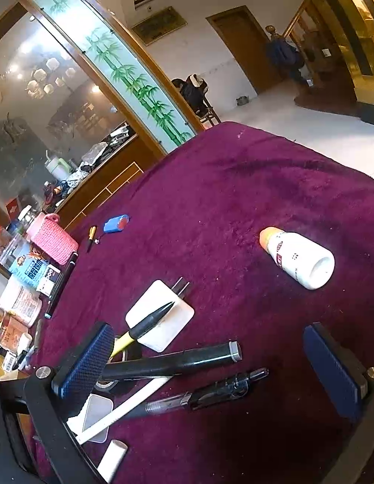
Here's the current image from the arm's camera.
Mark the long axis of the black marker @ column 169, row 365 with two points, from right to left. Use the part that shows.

column 241, row 349 and column 97, row 373

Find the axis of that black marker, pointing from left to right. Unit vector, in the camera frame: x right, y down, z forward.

(0.91, -0.34, -0.25)

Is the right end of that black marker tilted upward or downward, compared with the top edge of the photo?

up

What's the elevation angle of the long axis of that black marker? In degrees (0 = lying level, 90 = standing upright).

10°

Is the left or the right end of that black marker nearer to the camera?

right

